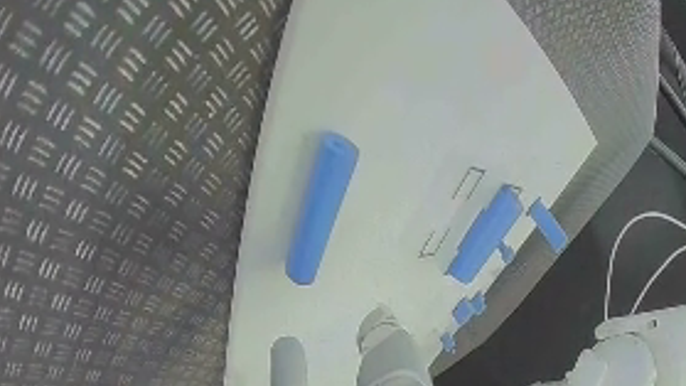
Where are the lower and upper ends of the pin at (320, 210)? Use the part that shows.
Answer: (297, 283) and (344, 137)
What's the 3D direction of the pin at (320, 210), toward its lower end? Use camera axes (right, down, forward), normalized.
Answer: [-0.35, 0.80, 0.49]
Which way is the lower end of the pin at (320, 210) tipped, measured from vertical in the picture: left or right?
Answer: Left.
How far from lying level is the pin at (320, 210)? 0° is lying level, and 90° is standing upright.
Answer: 3 degrees.
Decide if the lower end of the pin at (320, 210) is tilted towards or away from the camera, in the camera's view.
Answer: Away from the camera.
